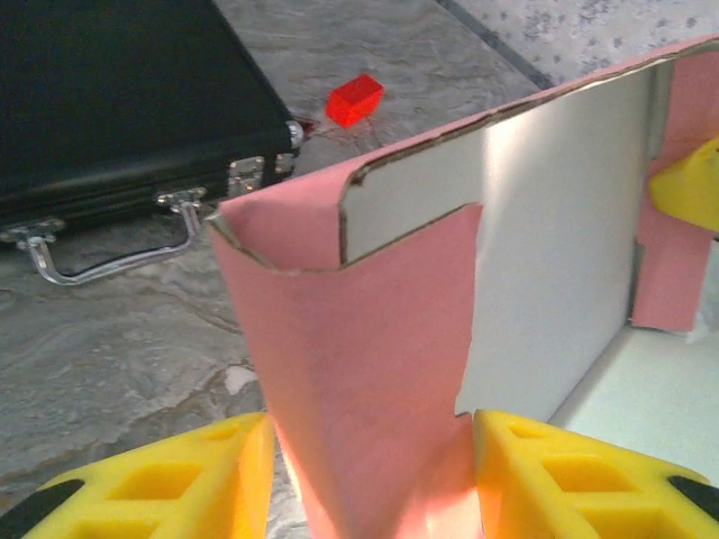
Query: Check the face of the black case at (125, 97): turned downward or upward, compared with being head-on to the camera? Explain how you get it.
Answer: Normal (right, down, forward): x=0.29, y=-0.51, z=-0.81
Result: upward
